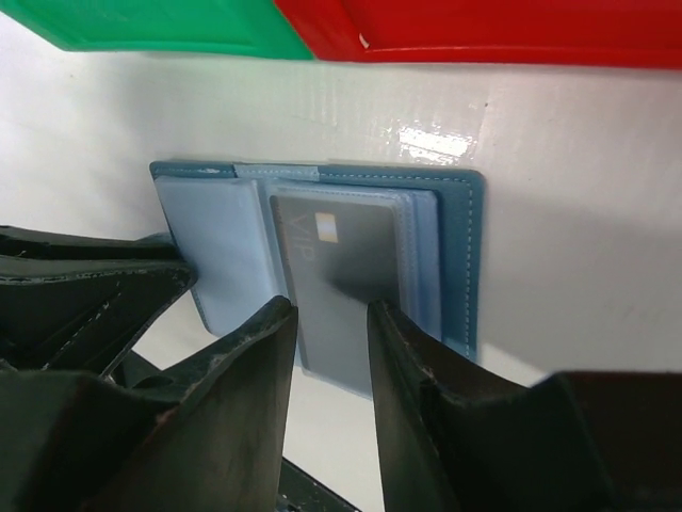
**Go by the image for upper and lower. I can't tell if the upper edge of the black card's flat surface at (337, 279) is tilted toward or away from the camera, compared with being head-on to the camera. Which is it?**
toward the camera

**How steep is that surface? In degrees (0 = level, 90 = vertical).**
1 degree

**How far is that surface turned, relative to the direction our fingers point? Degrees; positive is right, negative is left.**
-33

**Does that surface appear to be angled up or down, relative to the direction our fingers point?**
up

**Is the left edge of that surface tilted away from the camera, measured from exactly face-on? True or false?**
true

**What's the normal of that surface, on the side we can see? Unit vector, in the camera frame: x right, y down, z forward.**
x=-0.52, y=0.43, z=-0.74

